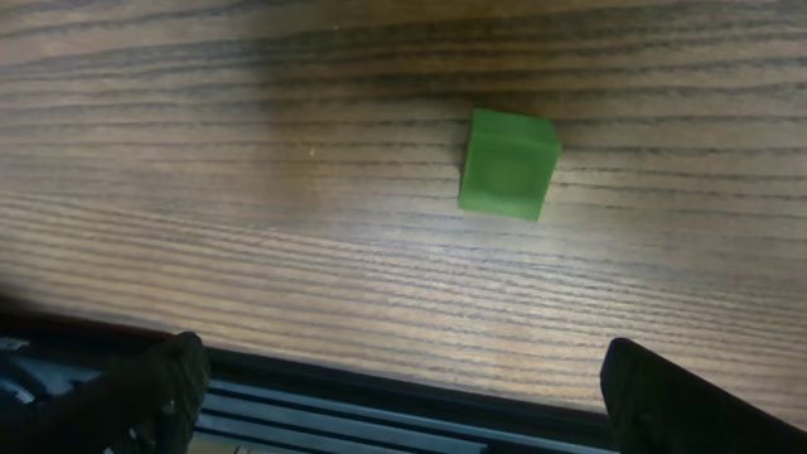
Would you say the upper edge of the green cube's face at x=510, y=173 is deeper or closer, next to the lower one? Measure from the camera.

Closer

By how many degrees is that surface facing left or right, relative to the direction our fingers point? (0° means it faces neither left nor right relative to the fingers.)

6° left

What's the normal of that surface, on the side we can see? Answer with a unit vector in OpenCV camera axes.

(-0.12, 0.43, -0.89)

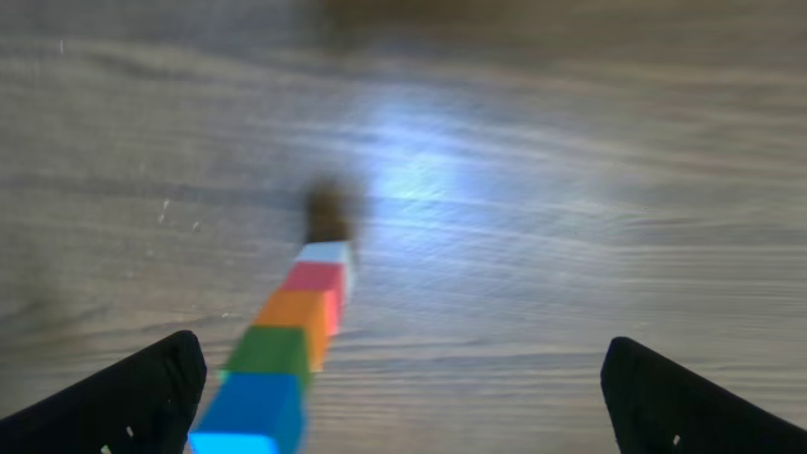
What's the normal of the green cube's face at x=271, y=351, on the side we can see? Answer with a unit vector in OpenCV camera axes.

(-0.05, -0.89, -0.44)

